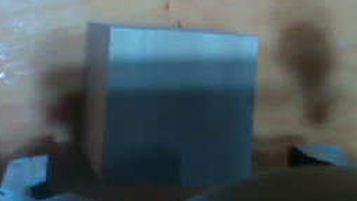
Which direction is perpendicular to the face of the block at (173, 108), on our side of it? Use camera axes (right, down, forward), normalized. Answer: x=0.25, y=0.15, z=-0.95
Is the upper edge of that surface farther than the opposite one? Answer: nope
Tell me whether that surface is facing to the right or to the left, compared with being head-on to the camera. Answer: right
